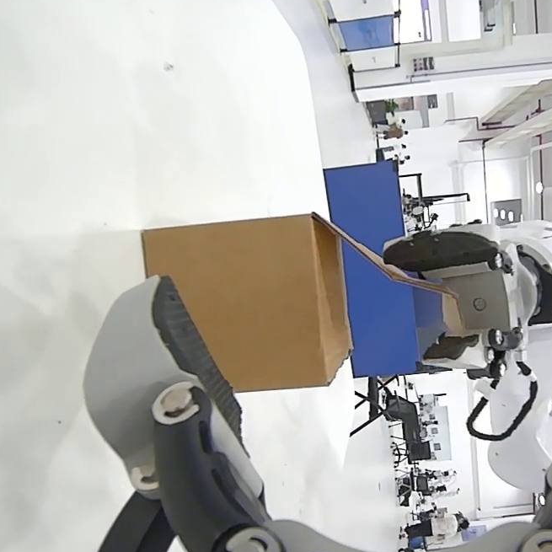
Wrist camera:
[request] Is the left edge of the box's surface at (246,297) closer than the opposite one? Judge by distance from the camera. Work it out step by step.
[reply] Normal (right, down, forward): [-0.33, -0.02, -0.94]
Result: no
